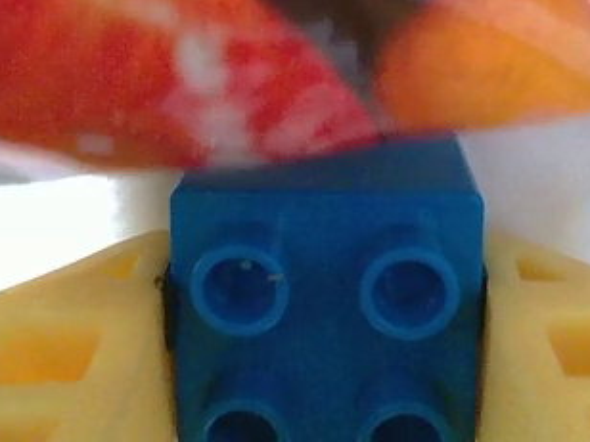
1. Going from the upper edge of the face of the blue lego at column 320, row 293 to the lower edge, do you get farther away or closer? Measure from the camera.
farther away
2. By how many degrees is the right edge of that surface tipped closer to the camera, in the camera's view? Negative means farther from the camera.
3
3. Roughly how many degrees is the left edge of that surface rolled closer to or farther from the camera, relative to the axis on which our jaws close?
2° farther from the camera
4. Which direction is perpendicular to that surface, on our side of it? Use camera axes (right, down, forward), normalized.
x=-0.07, y=0.33, z=-0.94
